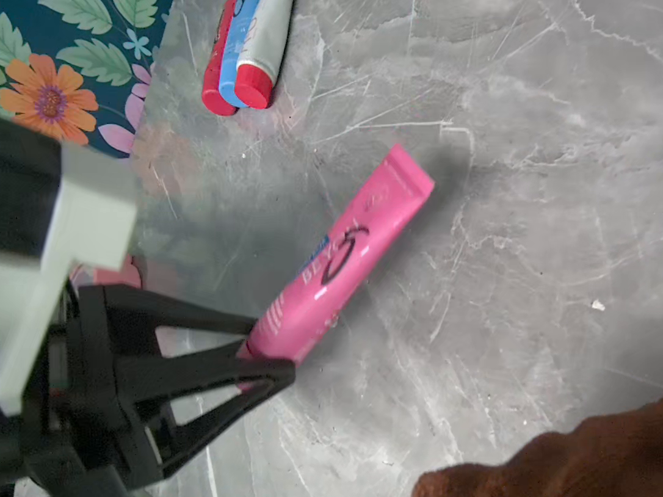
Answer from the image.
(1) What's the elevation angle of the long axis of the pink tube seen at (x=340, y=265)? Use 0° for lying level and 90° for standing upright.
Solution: 0 degrees
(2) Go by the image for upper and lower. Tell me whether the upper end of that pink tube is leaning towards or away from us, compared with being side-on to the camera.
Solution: towards
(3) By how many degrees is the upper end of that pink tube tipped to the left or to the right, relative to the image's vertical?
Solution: 37 degrees right
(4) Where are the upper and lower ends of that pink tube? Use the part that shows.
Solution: (x=417, y=163) and (x=264, y=367)
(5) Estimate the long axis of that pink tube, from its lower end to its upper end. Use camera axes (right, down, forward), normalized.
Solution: x=0.59, y=-0.75, z=-0.30
